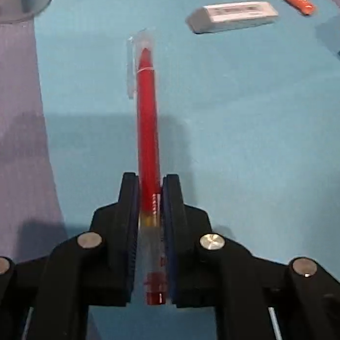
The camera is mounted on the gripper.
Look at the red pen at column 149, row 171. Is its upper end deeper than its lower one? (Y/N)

Y

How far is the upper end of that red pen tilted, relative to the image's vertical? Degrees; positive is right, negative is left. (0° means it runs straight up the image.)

-2

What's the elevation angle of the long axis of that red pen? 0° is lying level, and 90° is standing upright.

1 degree

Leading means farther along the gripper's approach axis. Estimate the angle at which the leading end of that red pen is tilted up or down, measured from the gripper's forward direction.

42 degrees up

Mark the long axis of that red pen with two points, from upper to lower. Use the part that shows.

column 144, row 36 and column 155, row 305

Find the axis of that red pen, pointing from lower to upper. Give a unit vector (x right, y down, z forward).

(-0.07, -0.93, 0.35)

